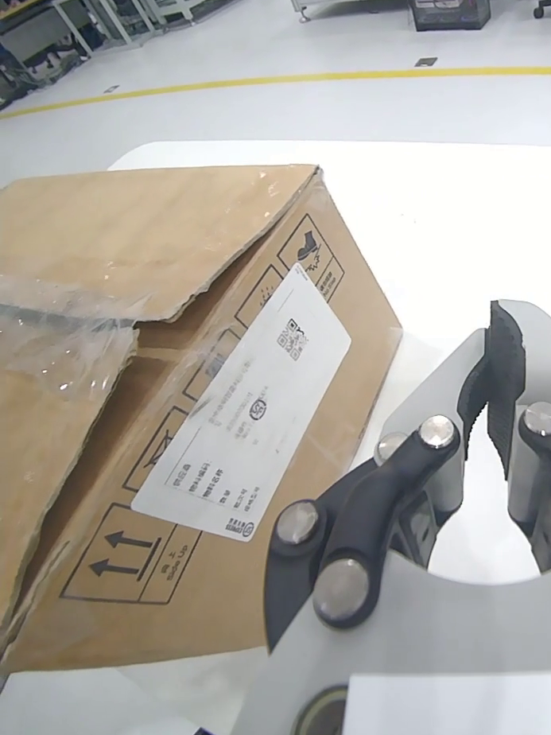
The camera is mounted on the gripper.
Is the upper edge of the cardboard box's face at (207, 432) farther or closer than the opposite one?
closer
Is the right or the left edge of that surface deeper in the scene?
the right edge
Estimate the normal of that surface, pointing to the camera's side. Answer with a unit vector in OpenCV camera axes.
(0.72, 0.16, -0.67)
